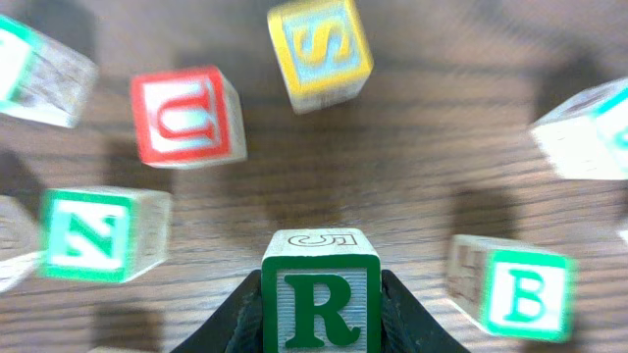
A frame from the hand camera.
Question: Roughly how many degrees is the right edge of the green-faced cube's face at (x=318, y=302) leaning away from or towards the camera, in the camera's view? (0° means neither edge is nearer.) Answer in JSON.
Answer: {"direction": "away", "degrees": 3}

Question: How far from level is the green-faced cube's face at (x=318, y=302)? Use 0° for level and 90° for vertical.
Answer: 2°

